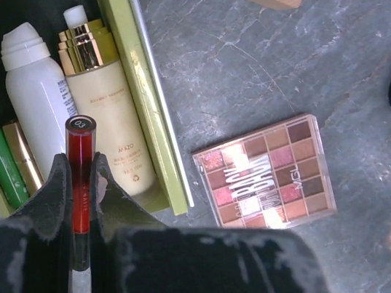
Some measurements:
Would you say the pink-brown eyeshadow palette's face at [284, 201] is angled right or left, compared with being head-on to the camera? Right
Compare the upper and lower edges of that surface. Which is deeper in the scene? Lower
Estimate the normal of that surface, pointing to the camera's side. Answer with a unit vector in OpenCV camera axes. x=0.27, y=0.37, z=-0.89
